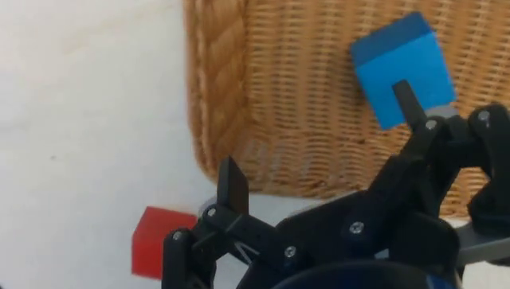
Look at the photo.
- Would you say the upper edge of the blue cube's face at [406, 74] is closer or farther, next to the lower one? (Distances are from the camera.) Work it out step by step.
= Normal (right, down, forward): (-0.15, 0.46, -0.88)
Result: Closer
